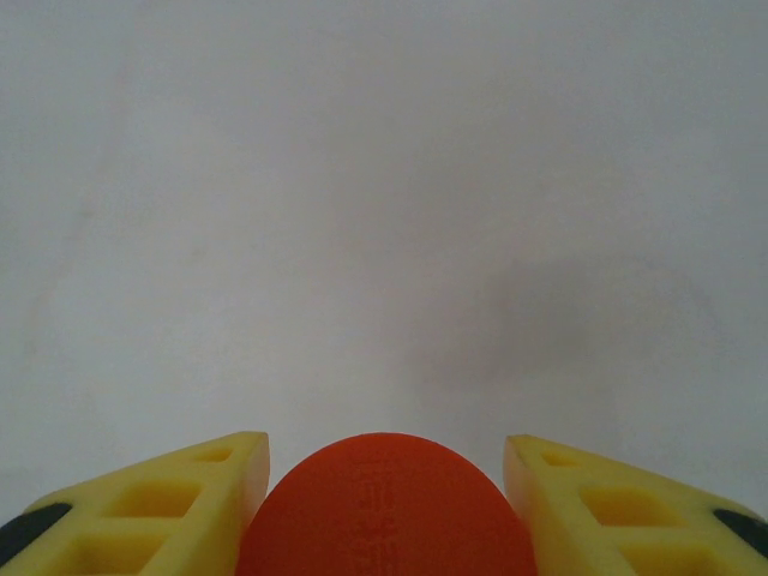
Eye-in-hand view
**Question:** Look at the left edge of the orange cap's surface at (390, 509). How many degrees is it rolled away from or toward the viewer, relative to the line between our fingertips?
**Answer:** away from the viewer by 3°

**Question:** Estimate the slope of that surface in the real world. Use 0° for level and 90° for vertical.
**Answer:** 45°

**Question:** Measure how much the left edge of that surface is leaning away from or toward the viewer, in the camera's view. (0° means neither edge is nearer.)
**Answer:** away from the viewer by 2°

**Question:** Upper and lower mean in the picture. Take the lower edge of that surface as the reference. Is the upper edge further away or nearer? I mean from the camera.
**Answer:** further away

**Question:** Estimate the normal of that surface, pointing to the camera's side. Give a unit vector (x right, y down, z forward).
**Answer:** [-0.05, -0.70, -0.72]

